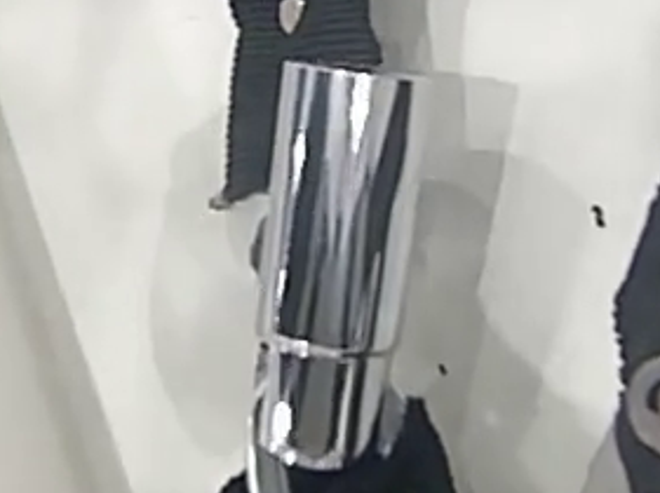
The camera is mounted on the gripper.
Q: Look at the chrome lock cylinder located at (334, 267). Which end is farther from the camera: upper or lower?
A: Lower
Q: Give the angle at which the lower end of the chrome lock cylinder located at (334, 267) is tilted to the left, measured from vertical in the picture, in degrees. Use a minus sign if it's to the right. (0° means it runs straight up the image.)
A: 8
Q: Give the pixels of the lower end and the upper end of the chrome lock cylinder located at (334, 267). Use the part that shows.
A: (303, 475) and (363, 66)
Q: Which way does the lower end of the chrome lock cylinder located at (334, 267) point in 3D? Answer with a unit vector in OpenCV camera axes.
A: [-0.14, 0.97, 0.20]
